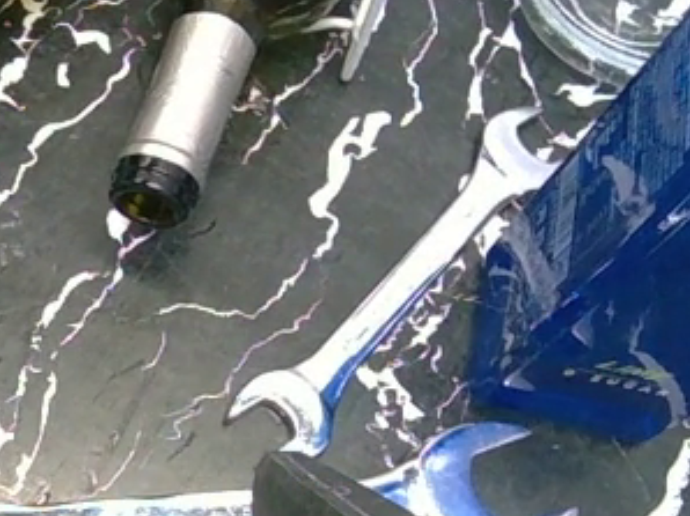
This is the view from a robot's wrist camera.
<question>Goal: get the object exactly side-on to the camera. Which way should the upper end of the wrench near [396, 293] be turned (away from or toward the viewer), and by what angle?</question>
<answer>Turn it toward the viewer by 32 degrees.</answer>
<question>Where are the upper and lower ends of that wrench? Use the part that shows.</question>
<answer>[548, 121] and [259, 448]</answer>
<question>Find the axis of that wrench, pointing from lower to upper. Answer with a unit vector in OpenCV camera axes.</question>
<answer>x=0.56, y=-0.65, z=0.51</answer>
